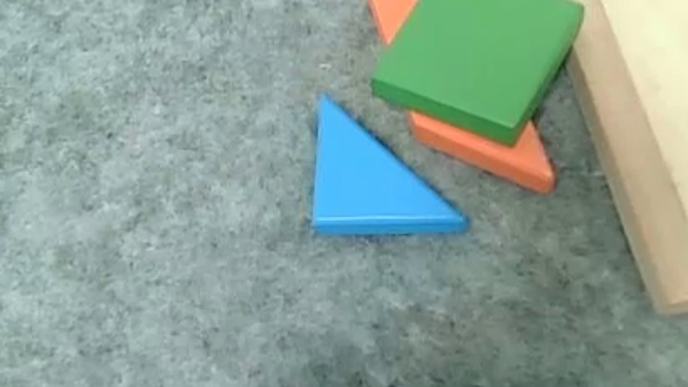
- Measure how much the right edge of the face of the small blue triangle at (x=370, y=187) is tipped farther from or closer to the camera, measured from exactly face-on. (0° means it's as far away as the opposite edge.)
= 2° closer to the camera.
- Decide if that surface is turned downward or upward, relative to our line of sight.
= Upward.
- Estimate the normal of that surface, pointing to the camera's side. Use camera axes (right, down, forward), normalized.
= [-0.06, -0.54, -0.84]
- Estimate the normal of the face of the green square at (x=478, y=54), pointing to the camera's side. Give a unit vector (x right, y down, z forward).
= [-0.08, -0.45, -0.89]
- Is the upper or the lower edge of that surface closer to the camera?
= The lower edge.
